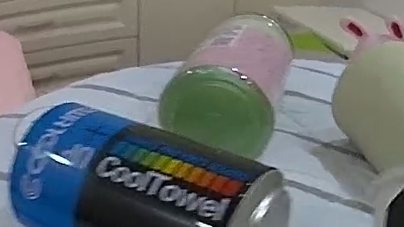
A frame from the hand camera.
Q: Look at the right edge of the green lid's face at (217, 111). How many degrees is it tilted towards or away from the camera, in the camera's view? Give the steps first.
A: Normal (right, down, forward): [-0.22, 0.37, -0.90]
Result: towards by 12 degrees
